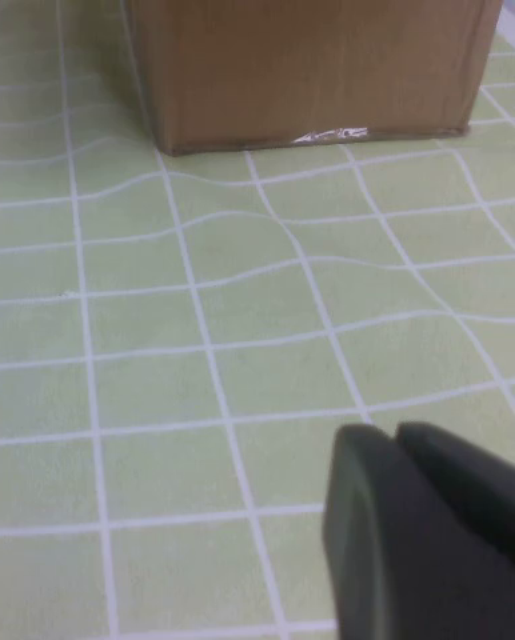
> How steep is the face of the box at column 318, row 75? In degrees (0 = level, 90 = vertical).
89 deg.
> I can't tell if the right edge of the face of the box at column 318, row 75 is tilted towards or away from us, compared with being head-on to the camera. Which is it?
Away from us.
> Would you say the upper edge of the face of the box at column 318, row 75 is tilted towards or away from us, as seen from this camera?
Towards us.
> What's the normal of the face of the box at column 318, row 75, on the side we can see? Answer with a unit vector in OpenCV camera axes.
(0.15, 0.65, -0.75)
